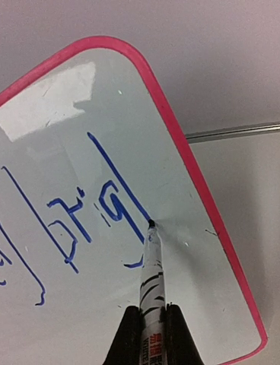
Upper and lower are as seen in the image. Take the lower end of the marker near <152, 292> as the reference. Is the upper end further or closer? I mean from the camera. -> further
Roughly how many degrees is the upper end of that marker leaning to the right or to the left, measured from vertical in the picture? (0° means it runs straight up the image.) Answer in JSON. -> {"direction": "none", "degrees": 0}
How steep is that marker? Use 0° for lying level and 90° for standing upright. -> 26 degrees
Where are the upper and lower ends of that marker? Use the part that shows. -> <152, 220> and <152, 364>
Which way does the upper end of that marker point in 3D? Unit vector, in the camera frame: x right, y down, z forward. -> (0.05, -0.30, 0.95)
